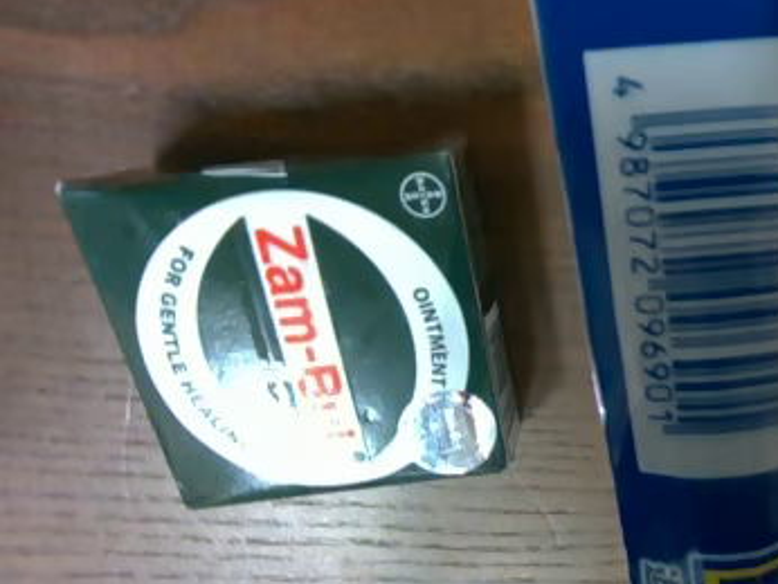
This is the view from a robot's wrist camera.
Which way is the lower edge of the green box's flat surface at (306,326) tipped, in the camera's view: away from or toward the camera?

Away.

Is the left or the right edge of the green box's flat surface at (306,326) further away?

Left.

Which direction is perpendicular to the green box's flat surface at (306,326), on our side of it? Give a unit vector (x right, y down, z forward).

x=-0.24, y=0.20, z=-0.95

